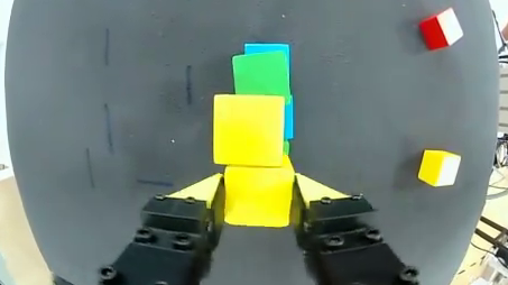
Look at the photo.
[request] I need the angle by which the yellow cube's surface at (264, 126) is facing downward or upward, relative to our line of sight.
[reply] Down by 9°.
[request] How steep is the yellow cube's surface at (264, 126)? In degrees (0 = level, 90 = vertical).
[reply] 10°.
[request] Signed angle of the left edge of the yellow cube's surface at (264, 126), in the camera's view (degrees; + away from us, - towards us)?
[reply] 9
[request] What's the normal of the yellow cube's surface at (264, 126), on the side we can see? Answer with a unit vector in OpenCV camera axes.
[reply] [-0.19, 0.22, -0.96]
